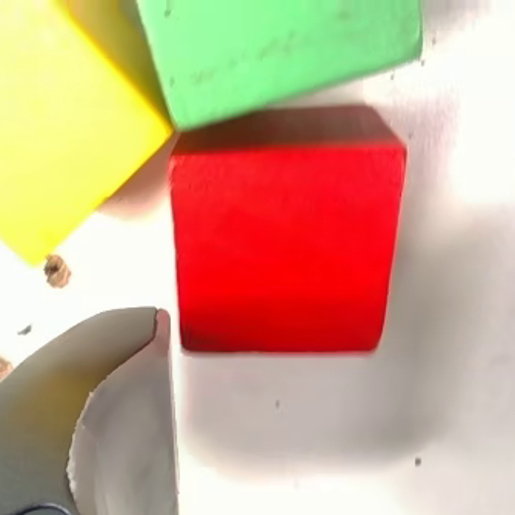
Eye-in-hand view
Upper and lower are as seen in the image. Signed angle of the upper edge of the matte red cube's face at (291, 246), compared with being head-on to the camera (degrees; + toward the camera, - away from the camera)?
19
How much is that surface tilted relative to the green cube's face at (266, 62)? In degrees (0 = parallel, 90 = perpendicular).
2 degrees
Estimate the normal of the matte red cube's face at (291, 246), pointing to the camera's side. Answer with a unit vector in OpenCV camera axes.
x=-0.02, y=0.34, z=-0.94
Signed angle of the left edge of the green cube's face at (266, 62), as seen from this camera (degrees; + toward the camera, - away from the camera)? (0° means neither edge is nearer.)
-1
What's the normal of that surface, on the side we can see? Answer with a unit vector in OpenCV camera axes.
x=-0.03, y=0.38, z=-0.93
